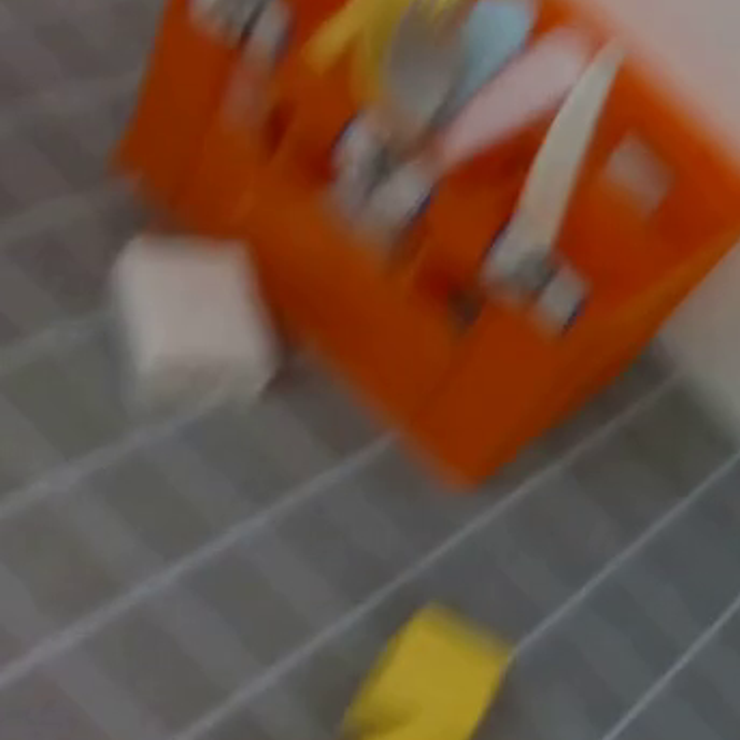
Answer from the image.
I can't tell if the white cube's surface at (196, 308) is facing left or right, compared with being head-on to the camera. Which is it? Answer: Right.
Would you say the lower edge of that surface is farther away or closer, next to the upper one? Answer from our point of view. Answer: Closer.
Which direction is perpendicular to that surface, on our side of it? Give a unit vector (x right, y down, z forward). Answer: [0.30, -0.57, -0.77]
